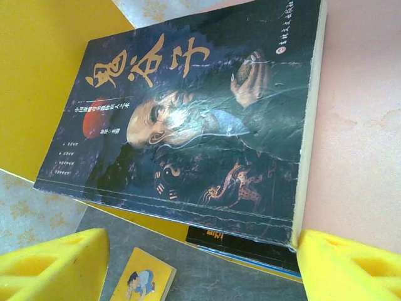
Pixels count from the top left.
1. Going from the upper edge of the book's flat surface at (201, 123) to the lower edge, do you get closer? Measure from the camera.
yes
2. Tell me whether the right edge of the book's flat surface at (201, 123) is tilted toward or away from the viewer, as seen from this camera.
toward
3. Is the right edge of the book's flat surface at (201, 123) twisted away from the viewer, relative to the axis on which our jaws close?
no
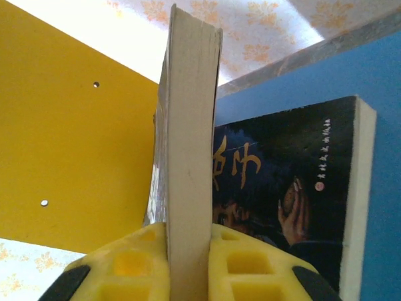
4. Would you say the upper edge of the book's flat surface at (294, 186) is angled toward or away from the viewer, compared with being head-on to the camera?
away
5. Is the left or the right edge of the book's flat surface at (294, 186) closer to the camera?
right
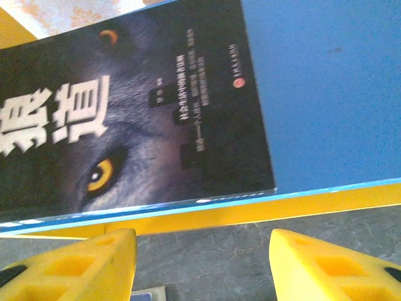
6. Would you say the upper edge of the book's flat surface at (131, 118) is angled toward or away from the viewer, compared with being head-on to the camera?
away
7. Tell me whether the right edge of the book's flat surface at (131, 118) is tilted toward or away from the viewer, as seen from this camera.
toward
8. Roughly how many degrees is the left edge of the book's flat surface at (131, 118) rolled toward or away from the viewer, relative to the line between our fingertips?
away by 14 degrees
